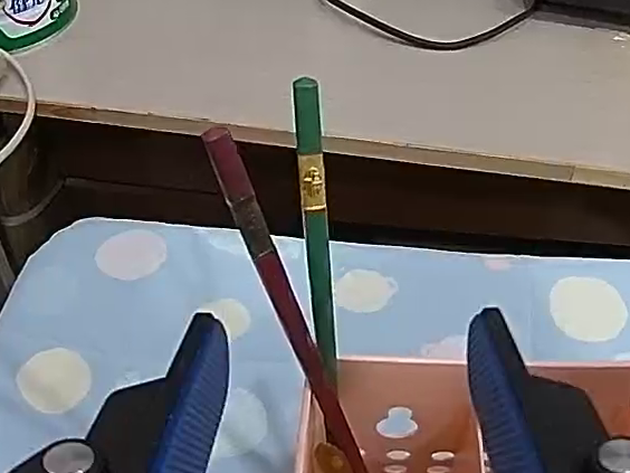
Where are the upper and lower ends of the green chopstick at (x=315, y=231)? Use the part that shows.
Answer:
(x=303, y=77) and (x=329, y=384)
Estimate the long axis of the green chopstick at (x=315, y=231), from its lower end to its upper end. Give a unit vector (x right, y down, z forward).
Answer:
[-0.08, -0.91, -0.41]
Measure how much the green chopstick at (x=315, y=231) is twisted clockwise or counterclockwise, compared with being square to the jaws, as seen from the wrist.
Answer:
4° counterclockwise.
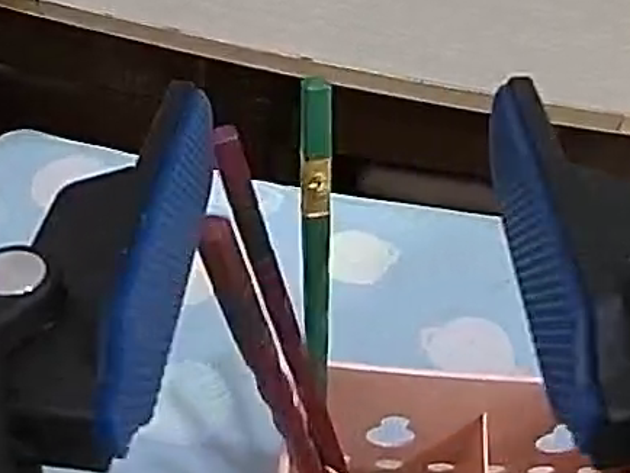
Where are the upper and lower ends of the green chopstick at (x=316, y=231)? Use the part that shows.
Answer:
(x=316, y=77) and (x=316, y=383)
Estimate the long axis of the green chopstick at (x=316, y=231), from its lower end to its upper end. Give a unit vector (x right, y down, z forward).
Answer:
[0.00, -0.87, -0.50]
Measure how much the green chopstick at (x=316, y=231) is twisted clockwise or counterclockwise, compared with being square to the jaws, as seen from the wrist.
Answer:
0°.
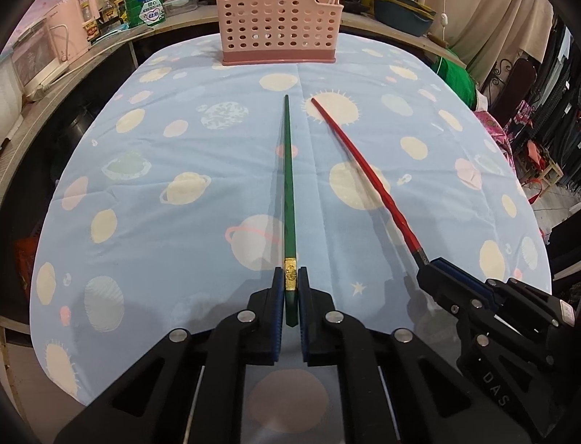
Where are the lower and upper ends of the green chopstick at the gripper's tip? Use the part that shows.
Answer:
(x=292, y=326) and (x=286, y=95)
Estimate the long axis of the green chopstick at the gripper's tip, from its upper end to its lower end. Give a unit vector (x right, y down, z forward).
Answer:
[0.02, 0.84, -0.54]
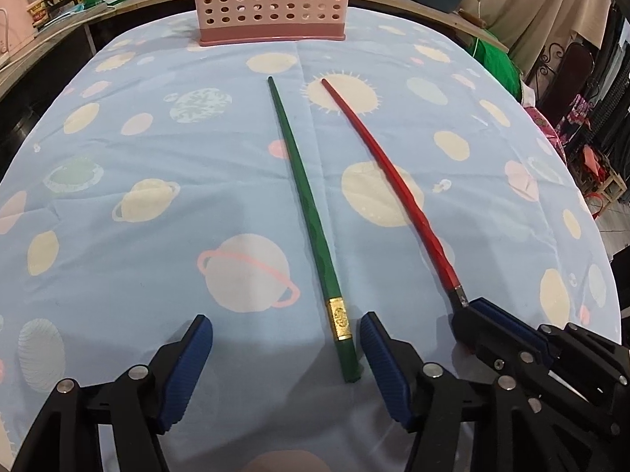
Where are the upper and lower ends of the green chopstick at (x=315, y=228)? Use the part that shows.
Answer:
(x=269, y=76) and (x=353, y=382)
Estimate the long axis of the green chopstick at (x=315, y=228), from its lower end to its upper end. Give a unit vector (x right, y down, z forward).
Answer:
[-0.23, -0.86, 0.46]
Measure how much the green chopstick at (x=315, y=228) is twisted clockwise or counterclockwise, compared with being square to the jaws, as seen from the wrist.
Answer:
14° counterclockwise.
